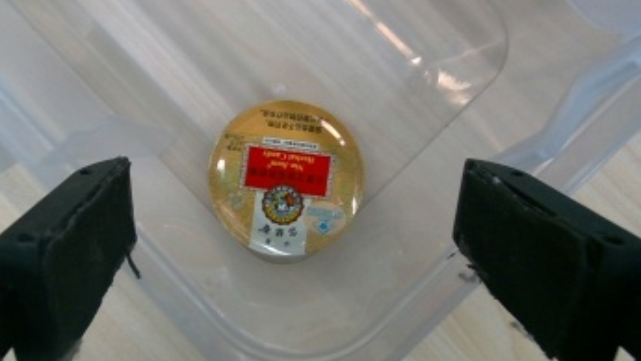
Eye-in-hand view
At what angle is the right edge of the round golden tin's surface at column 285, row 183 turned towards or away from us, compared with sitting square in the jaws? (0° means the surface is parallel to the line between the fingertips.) 2° towards us
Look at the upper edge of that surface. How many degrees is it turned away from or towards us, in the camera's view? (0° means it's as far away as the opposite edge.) 4° towards us
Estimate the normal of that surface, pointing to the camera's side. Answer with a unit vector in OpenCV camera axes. [0.13, 0.07, -0.99]
